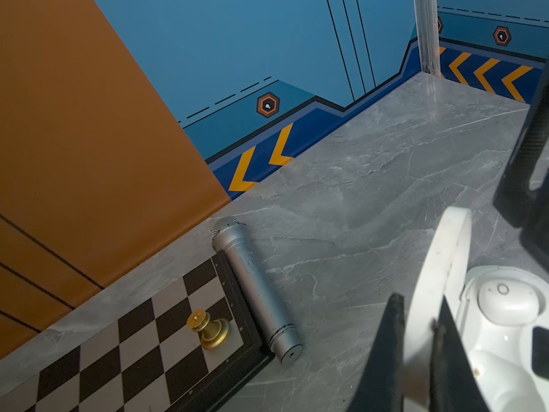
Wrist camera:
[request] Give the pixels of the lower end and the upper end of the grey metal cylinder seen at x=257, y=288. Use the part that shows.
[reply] x=294, y=360 and x=221, y=218
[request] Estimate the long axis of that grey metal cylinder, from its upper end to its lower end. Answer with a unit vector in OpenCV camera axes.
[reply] [0.41, 0.57, -0.71]
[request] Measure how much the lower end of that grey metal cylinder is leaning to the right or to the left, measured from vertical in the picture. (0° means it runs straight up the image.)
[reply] Right by 27 deg
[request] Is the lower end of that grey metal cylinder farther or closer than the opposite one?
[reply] Closer
